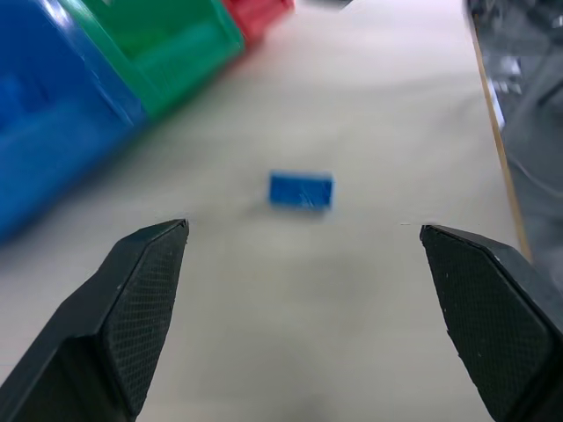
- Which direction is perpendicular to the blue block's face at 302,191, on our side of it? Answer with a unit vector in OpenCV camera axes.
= x=-0.14, y=0.10, z=-0.99
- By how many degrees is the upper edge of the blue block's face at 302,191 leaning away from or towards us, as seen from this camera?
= towards us by 3°
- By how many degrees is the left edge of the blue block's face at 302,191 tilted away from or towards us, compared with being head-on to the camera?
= away from us by 4°
